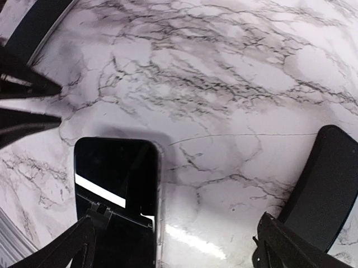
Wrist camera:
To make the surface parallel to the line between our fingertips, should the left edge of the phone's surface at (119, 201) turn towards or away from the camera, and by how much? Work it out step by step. Normal (right, down, forward): [-0.06, -0.03, -1.00]
Line between the fingertips: [1.00, -0.01, 0.02]
Result: Turn it 5° towards the camera.
